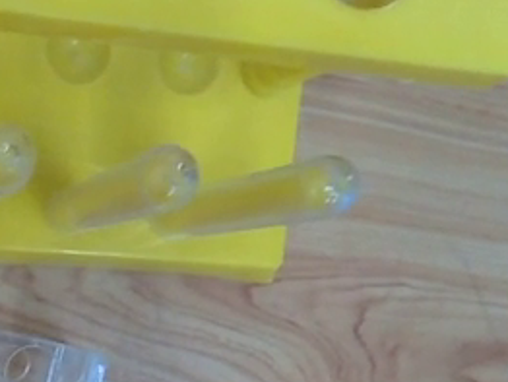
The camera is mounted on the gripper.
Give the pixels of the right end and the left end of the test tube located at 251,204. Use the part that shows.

358,181 and 153,226

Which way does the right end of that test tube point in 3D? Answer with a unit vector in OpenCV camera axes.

[0.55, -0.11, -0.83]

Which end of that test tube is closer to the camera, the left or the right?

the right end

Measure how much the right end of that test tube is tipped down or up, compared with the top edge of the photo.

12° up

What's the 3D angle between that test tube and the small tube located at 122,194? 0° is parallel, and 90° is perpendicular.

1°

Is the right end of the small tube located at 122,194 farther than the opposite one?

no

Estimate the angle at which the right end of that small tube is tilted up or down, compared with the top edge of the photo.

19° up

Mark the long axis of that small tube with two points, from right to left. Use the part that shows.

197,169 and 49,219

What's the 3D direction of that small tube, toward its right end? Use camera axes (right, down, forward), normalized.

[0.53, -0.11, -0.84]

